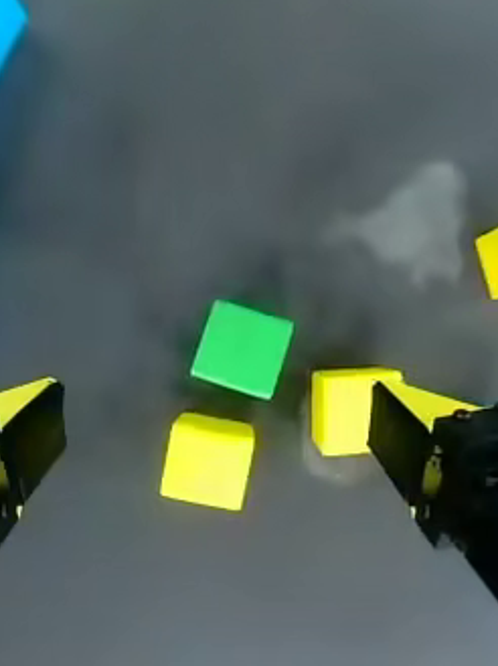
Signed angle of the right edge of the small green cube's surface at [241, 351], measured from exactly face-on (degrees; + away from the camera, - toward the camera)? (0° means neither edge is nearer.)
0
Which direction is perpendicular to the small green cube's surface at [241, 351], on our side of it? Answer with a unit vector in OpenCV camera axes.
[0.01, -0.01, -1.00]
